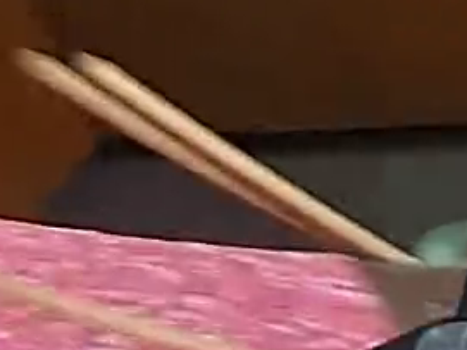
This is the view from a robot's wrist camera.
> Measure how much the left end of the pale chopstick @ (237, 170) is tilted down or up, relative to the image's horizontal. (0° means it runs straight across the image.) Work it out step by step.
Ends: left (74, 56); right (407, 274)
Result: 33° up.
